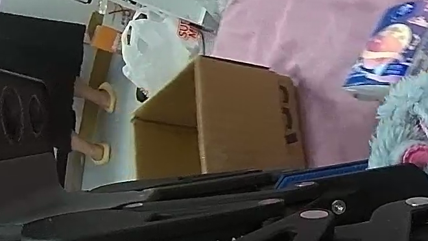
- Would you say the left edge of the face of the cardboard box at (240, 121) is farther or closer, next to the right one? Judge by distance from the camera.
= closer
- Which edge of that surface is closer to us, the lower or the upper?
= the lower edge
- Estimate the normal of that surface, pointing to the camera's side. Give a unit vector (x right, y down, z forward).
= [0.42, -0.31, -0.85]
